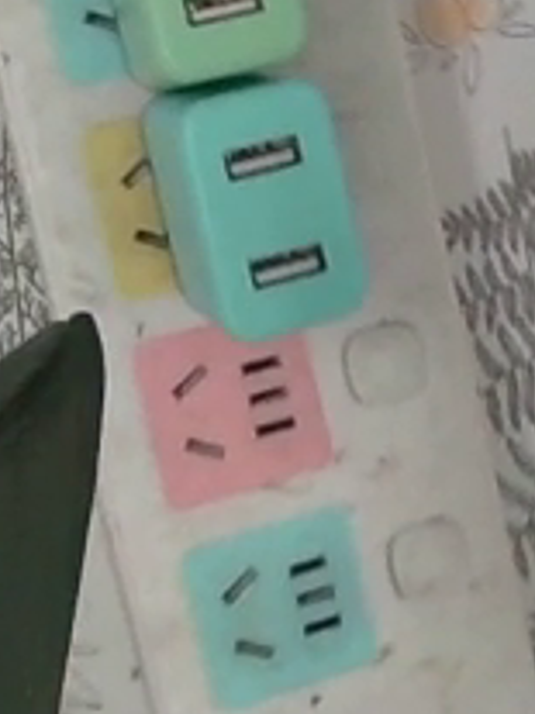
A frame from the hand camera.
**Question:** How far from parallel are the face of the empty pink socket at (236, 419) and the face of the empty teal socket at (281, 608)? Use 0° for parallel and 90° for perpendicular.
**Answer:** 0°.

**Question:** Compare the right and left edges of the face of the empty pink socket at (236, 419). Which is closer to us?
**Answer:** The left edge.

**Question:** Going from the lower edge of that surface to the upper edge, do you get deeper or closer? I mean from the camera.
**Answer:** Closer.

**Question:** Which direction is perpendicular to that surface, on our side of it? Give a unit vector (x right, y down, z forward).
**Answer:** x=0.19, y=0.18, z=-0.97

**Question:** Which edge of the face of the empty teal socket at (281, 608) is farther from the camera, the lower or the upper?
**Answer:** The lower edge.

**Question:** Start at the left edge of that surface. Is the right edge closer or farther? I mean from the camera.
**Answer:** Farther.

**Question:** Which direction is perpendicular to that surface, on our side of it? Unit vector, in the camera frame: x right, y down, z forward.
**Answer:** x=0.19, y=0.18, z=-0.97

